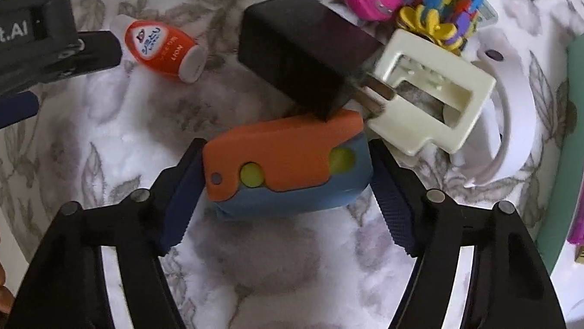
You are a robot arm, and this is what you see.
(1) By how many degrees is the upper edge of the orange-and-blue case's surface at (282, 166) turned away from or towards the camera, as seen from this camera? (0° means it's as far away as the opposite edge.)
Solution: towards by 6°
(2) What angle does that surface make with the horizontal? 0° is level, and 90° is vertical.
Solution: 7°
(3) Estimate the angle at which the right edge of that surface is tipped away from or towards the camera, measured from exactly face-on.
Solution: towards by 5°
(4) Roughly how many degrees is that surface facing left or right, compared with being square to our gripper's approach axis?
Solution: left by 6°
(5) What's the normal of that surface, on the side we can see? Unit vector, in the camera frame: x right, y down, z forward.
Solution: x=-0.06, y=0.10, z=-0.99
